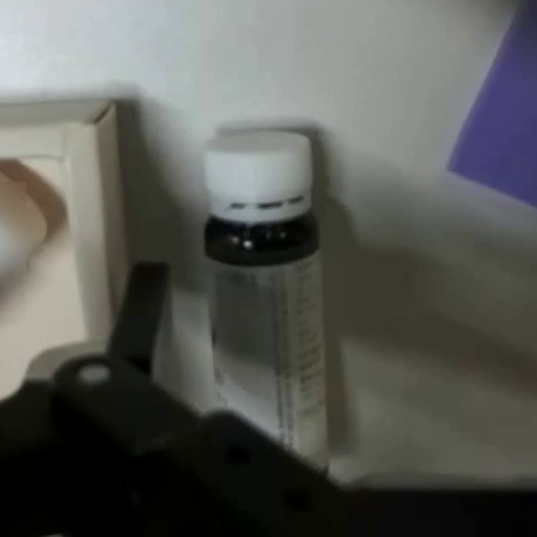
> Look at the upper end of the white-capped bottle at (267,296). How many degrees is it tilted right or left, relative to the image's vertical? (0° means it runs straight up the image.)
5 deg left.
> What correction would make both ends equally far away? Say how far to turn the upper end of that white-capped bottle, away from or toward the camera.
Turn it 23 deg away from the camera.
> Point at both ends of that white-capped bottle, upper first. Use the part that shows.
(254,131) and (281,470)
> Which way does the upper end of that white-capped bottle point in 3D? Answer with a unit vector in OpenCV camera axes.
(-0.07, -0.93, -0.35)
